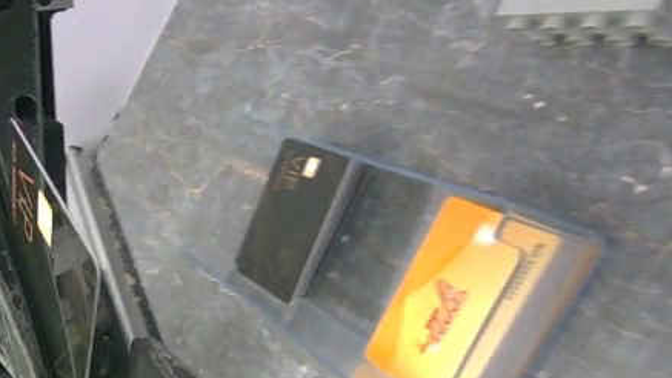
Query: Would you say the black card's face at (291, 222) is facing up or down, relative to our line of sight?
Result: Up.
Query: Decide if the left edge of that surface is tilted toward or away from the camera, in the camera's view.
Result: Away.
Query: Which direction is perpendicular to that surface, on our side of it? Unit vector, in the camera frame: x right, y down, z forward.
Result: x=-0.69, y=-0.25, z=-0.67
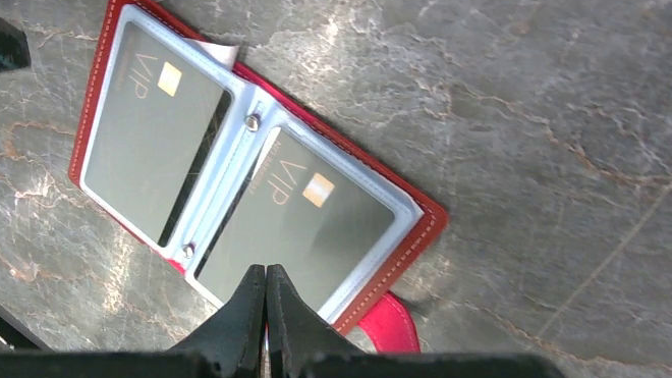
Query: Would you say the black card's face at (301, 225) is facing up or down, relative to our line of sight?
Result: Down.
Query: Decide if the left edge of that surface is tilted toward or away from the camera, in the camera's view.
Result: Away.
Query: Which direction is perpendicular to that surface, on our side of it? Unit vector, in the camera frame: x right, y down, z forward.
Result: x=-0.33, y=0.29, z=-0.90
